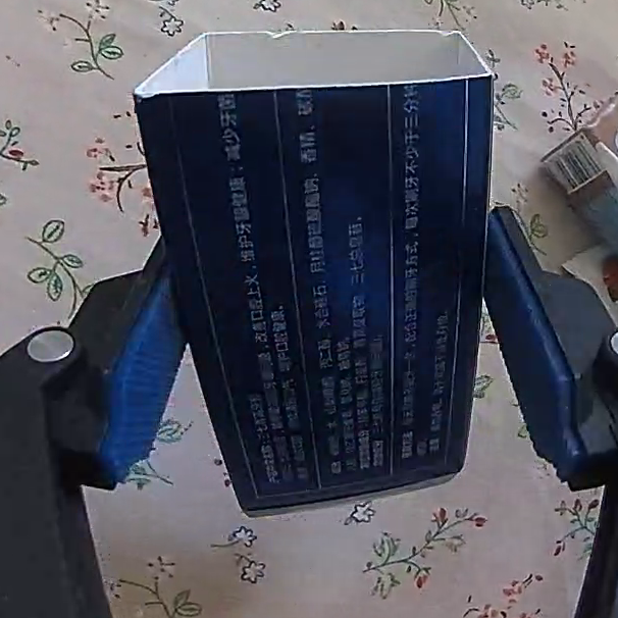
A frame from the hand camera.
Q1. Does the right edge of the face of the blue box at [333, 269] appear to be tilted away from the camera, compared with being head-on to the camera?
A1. yes

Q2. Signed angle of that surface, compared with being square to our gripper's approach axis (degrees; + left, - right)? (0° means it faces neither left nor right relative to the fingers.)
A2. -10

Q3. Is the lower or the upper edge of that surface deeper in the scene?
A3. the lower edge

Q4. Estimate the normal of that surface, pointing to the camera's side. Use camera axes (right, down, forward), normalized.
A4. [0.14, 0.56, -0.81]

